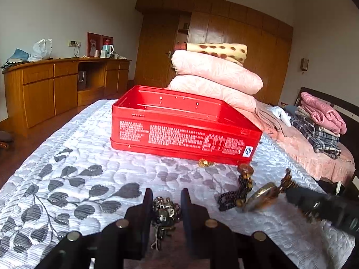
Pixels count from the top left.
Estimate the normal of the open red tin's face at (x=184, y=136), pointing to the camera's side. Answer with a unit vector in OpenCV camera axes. [0.09, 0.41, -0.91]
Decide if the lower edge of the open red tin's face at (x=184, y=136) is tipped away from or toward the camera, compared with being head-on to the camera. away
